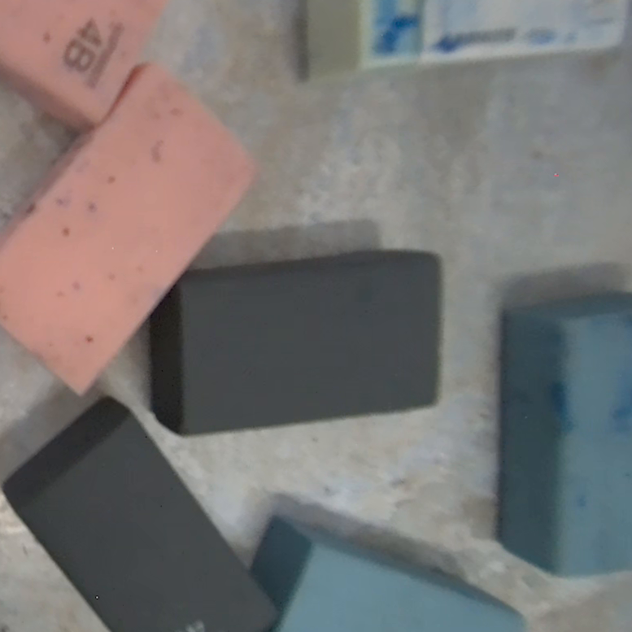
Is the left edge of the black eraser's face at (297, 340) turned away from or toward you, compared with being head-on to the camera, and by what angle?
42 degrees toward me
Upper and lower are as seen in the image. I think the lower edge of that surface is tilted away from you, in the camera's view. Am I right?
yes
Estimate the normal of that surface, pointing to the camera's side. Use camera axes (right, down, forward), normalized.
(0.67, 0.18, -0.72)
